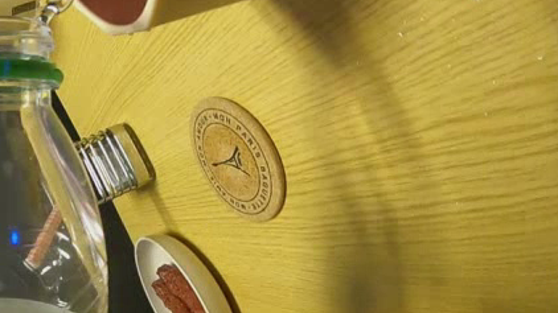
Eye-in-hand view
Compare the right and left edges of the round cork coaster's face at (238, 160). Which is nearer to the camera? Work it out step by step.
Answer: Normal (right, down, forward): x=-0.72, y=0.33, z=-0.61
Result: the right edge
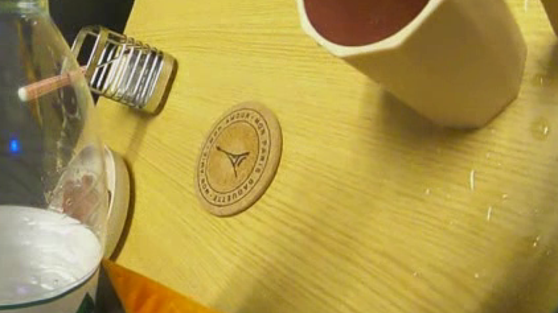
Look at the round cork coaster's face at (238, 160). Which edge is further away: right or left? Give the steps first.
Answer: Normal (right, down, forward): x=-0.62, y=-0.31, z=-0.72
Result: the left edge
